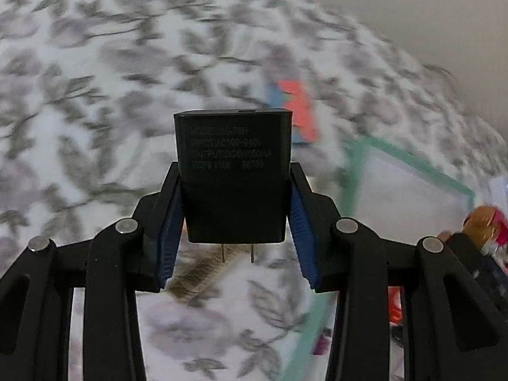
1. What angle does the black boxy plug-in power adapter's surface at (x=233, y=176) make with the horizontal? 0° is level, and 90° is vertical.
37°.
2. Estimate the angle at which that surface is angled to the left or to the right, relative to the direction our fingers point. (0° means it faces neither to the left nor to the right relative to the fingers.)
1° left.
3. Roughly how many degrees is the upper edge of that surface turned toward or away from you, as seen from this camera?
20° toward.
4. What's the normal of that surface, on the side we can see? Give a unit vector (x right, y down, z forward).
x=0.07, y=0.38, z=-0.92
